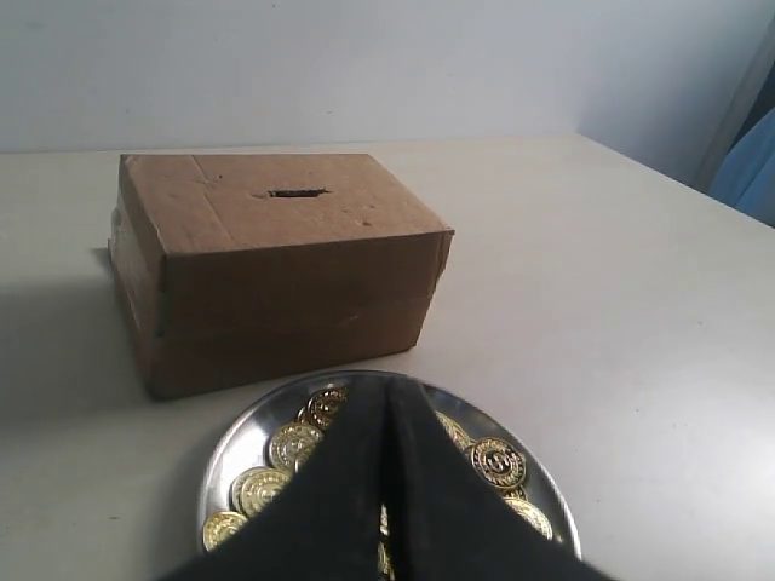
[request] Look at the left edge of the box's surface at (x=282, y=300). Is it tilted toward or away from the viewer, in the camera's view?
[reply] toward the viewer
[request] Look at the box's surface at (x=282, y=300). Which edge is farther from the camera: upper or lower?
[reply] the lower edge
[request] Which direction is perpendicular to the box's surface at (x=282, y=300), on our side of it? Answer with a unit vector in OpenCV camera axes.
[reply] [0.49, 0.56, -0.67]
